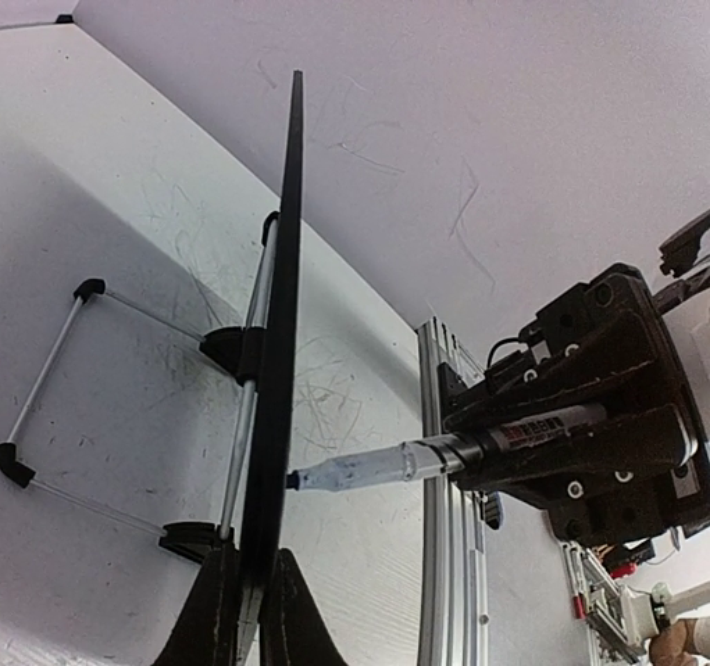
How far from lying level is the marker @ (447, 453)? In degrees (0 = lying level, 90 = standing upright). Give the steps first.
Ends: right (605, 409); left (286, 484)
Axis, left to right (right, down, forward): [0.88, -0.05, 0.47]
Up: [0.73, -0.53, -0.42]
Result: 29°
